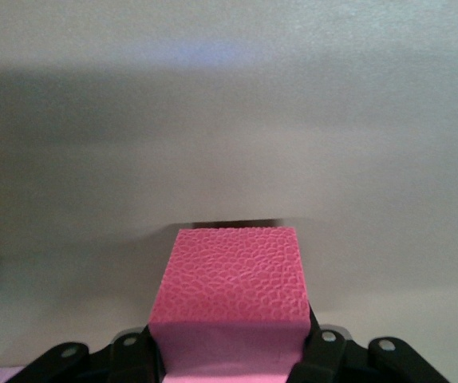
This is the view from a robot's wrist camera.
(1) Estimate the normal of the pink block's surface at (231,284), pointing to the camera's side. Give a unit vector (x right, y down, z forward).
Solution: (-0.04, -0.87, -0.49)
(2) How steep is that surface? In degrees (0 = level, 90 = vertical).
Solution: 84 degrees
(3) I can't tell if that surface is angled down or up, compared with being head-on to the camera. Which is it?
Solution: up
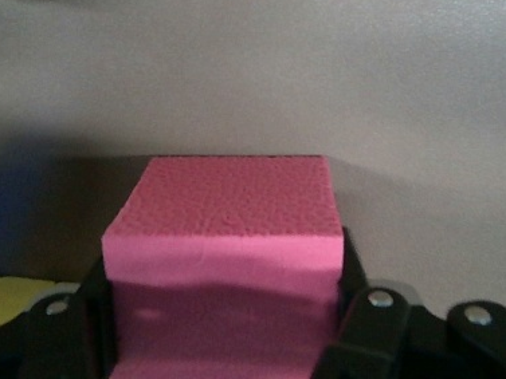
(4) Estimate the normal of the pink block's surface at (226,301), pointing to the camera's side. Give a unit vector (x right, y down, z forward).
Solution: (-0.06, 0.38, -0.93)
